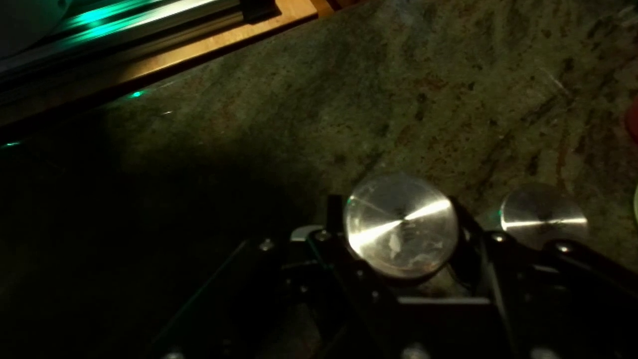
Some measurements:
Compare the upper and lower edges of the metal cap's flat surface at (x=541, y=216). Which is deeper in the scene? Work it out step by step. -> Normal (right, down, forward): x=-0.07, y=-0.40, z=-0.91
Result: upper
